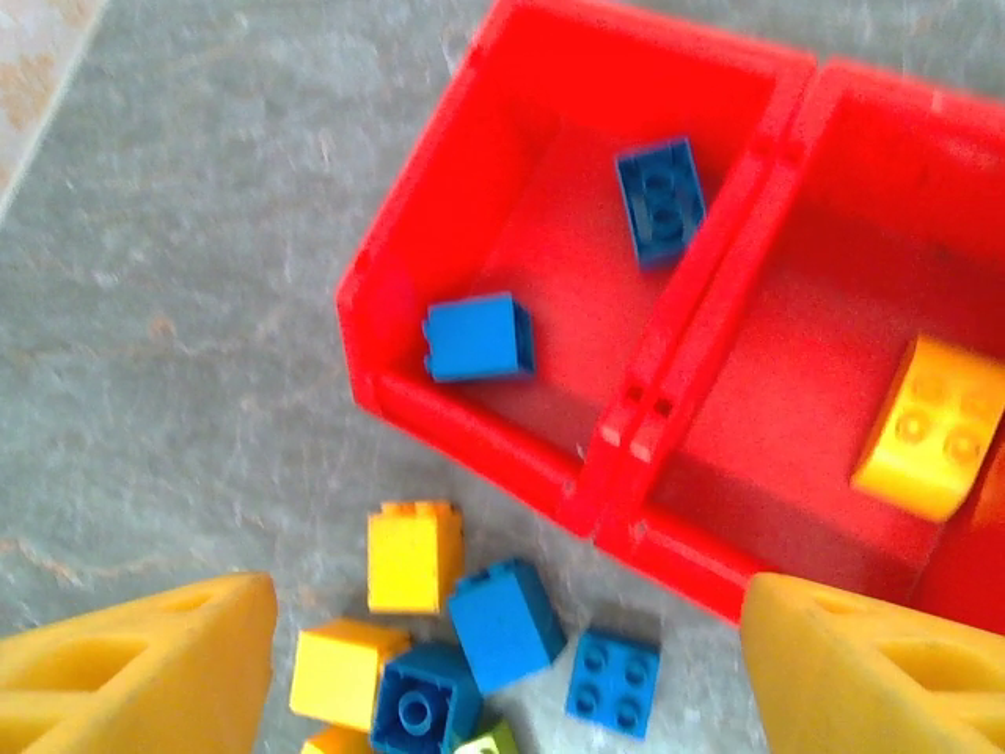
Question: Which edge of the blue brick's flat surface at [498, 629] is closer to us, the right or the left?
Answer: the right edge

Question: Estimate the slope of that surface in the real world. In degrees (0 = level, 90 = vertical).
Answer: 1 degree

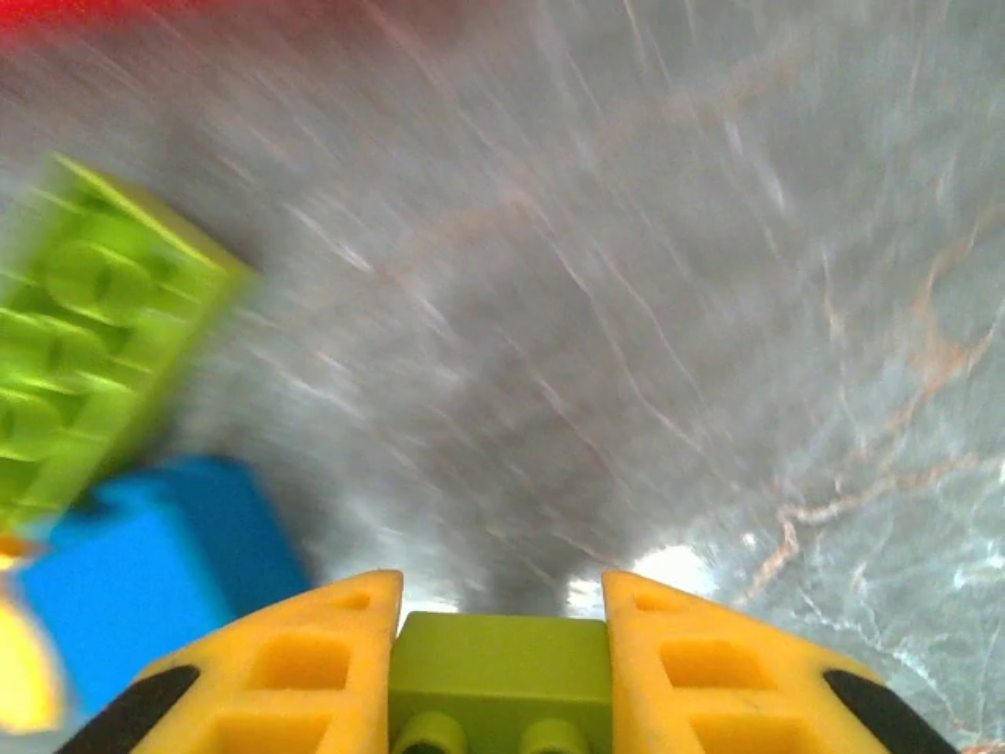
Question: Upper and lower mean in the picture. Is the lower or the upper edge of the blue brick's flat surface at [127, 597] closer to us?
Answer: the upper edge

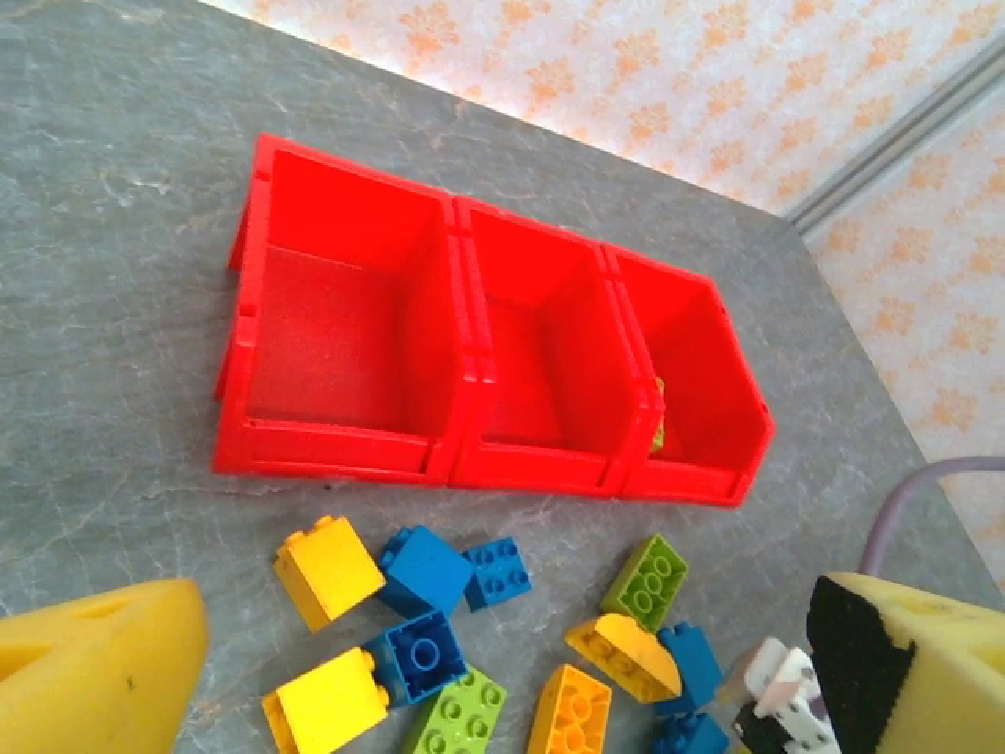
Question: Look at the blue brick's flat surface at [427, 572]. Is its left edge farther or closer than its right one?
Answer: closer

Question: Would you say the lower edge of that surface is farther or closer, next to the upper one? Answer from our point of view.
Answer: closer

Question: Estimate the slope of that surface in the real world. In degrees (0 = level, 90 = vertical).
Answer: 1 degree

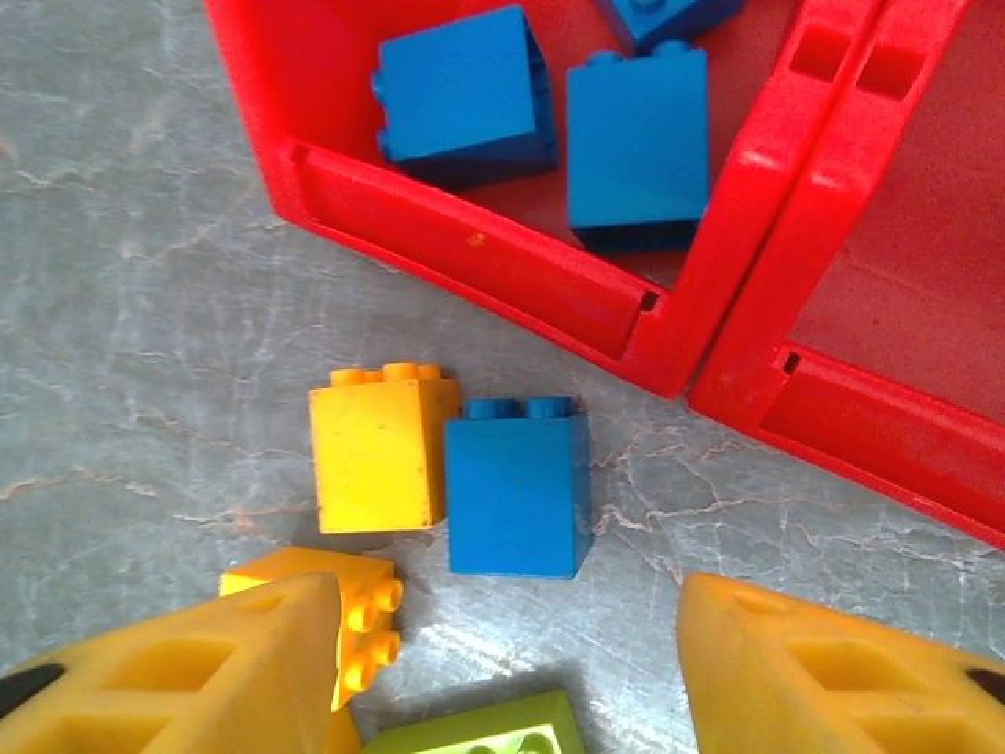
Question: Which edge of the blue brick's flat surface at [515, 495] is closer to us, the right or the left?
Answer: the right edge

